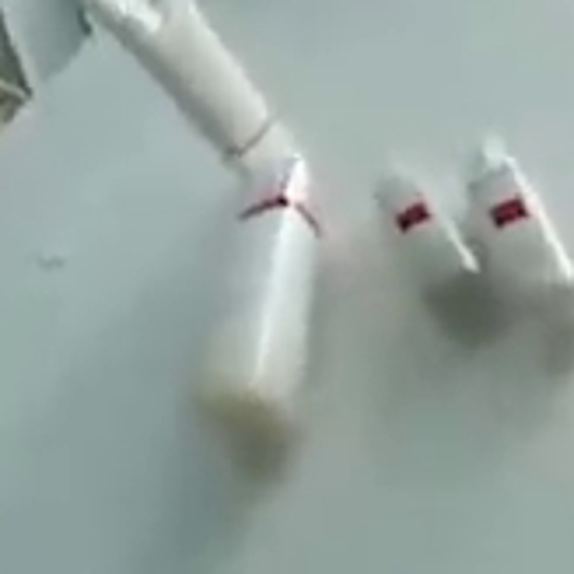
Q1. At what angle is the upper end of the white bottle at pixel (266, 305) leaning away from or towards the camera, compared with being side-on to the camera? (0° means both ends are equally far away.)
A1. 42 degrees away

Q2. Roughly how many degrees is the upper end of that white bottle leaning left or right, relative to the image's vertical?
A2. 9 degrees right

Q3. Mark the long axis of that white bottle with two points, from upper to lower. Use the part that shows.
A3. (291, 158) and (244, 454)

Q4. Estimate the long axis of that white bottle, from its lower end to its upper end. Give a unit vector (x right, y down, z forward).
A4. x=0.10, y=-0.74, z=0.67

